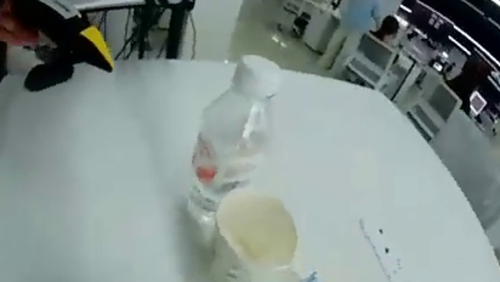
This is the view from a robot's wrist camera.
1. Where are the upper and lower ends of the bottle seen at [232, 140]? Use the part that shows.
[268, 60] and [195, 220]
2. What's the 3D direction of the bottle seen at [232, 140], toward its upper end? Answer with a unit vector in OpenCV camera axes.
x=0.40, y=-0.79, z=-0.46
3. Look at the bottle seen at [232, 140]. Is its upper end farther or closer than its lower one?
Closer
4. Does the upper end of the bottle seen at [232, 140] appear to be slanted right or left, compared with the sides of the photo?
Right
